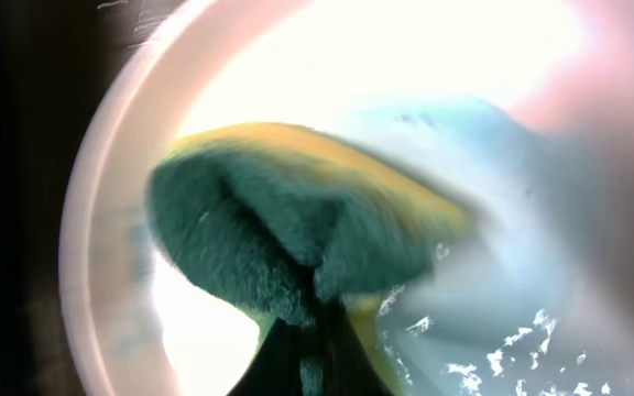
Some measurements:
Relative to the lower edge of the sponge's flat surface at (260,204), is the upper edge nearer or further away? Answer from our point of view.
Nearer.

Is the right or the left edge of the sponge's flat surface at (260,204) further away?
The left edge.

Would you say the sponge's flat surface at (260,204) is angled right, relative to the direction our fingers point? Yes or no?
No.

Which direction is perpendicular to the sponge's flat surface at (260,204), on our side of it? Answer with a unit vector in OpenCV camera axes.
(-0.22, 0.18, -0.96)

